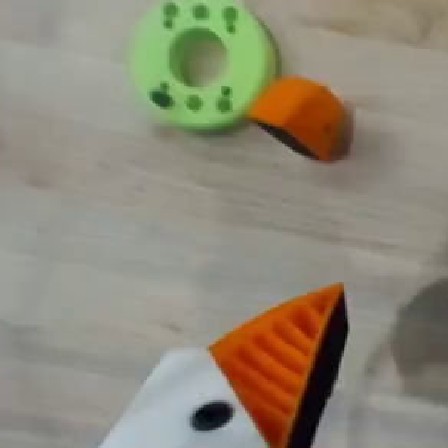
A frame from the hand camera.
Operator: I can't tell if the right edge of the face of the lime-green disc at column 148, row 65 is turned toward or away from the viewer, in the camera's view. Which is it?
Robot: toward
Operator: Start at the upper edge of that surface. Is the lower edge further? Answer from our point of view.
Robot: no
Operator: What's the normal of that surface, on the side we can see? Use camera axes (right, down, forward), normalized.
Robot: x=-0.40, y=-0.08, z=-0.91
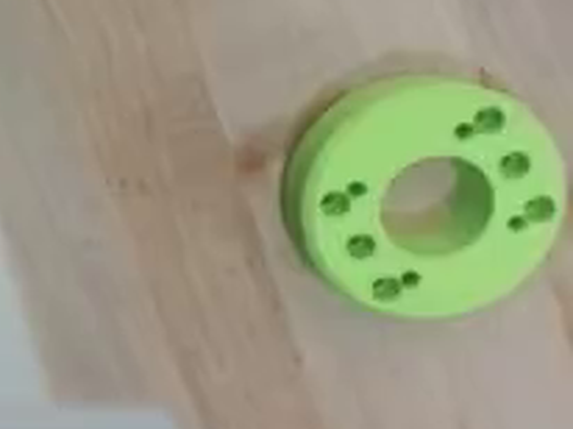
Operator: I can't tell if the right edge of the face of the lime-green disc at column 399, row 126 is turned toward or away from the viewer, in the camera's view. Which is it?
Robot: away
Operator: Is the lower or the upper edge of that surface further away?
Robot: lower
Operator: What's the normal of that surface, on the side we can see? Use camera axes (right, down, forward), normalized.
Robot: x=0.41, y=0.32, z=-0.85
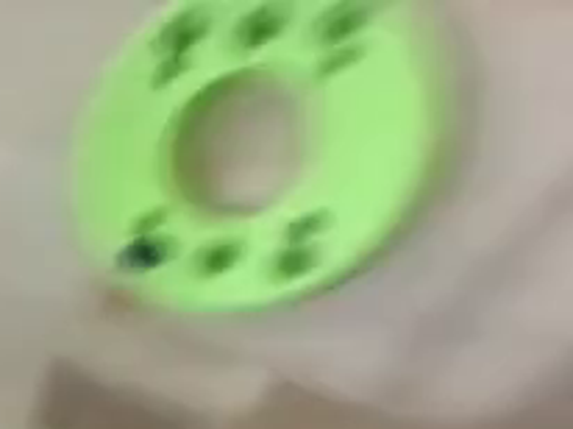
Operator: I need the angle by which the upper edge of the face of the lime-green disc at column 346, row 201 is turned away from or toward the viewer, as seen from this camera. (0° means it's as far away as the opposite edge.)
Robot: away by 1°
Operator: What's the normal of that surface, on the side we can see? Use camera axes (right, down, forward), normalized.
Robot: x=-0.20, y=-0.01, z=-0.98
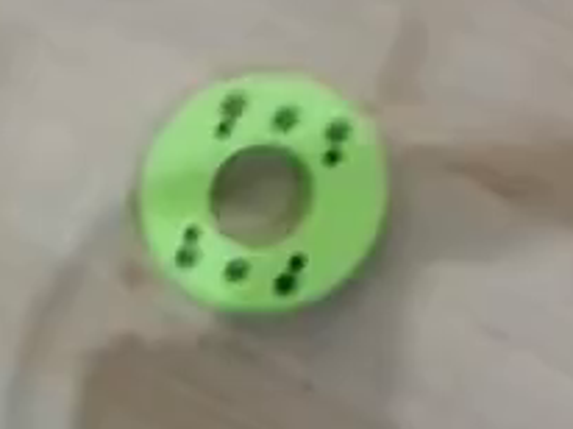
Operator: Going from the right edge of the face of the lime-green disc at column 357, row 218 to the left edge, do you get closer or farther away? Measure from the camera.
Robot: closer
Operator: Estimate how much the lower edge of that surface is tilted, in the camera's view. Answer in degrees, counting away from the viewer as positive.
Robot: -2
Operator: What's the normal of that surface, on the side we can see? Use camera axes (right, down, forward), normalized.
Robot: x=0.11, y=-0.03, z=-0.99
